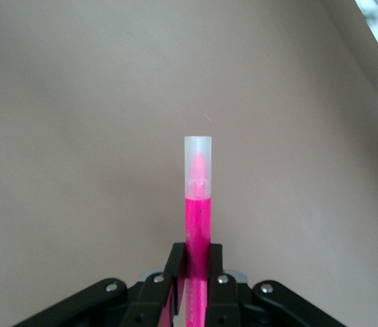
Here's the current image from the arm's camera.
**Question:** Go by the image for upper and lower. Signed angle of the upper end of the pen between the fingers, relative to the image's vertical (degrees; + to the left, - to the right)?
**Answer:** 0

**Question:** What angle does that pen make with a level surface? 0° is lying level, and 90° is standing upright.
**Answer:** 9 degrees

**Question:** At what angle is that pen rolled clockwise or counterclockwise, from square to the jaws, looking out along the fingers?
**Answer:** 1 degree CW

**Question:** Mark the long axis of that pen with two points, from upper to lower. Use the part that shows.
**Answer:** x=198, y=136 and x=197, y=326

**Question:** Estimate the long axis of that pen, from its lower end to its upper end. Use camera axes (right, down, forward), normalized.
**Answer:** (0.00, -1.00, 0.01)

